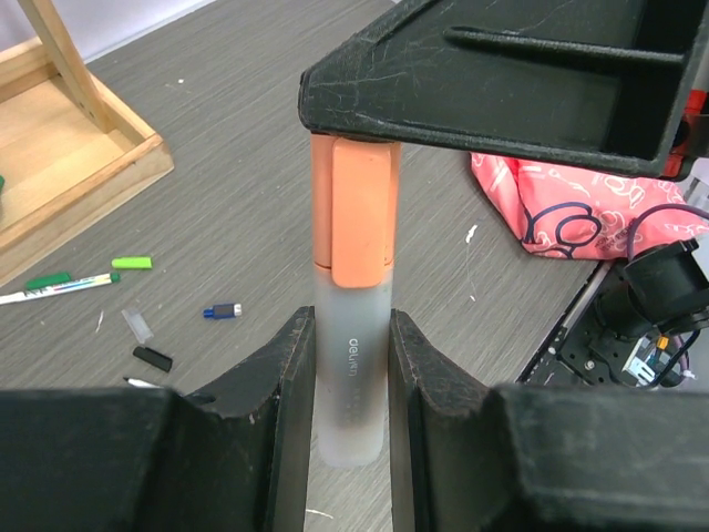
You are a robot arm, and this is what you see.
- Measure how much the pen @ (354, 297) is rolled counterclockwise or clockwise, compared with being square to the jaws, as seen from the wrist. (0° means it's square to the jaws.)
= clockwise by 2°
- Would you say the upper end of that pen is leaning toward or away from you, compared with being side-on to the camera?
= toward me
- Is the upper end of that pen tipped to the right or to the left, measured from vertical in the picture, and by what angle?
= to the right by 3°
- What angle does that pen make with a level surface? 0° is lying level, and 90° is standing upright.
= 50°
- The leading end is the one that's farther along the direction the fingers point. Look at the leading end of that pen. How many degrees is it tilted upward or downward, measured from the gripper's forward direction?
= upward by 64°
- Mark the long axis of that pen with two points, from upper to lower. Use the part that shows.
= (363, 136) and (346, 466)
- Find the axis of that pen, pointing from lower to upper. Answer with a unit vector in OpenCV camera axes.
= (0.04, -0.91, -0.42)
